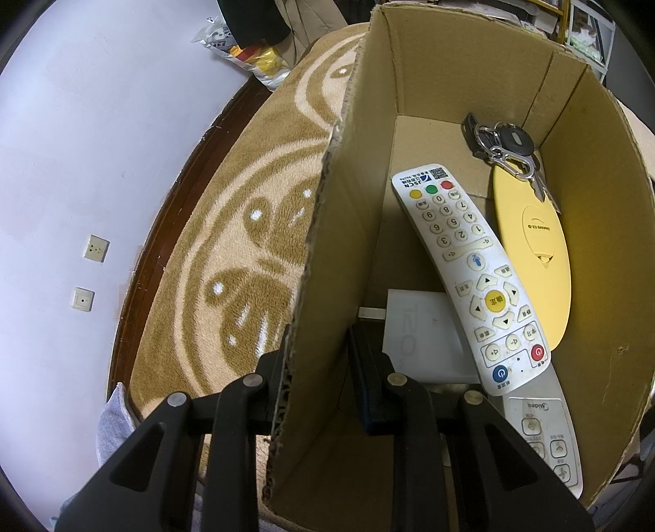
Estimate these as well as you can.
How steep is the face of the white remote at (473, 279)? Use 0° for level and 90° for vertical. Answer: 11°.
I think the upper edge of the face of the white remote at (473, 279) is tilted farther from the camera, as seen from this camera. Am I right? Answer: Yes.
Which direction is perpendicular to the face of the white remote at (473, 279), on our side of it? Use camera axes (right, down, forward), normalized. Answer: [-0.32, -0.42, -0.85]
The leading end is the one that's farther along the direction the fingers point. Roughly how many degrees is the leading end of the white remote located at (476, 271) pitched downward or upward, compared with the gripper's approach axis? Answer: Up by 44°.
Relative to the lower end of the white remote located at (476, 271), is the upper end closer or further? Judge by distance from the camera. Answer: Further.
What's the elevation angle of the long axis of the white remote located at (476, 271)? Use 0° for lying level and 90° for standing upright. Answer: 10°.
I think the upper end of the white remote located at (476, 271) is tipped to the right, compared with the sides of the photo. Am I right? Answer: No.
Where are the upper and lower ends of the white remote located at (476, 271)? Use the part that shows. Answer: (409, 164) and (521, 386)
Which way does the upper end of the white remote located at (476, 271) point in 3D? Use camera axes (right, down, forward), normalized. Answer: [-0.23, -0.84, 0.50]
